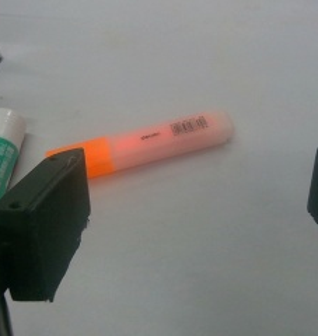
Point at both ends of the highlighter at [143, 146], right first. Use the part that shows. [232, 122] and [51, 171]
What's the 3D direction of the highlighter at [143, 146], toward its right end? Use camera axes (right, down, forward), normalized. x=0.96, y=-0.27, z=0.04
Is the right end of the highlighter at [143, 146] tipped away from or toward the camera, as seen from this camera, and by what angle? Away from the camera by 1 deg
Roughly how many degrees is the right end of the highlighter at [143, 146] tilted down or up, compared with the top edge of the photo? Up by 15 deg
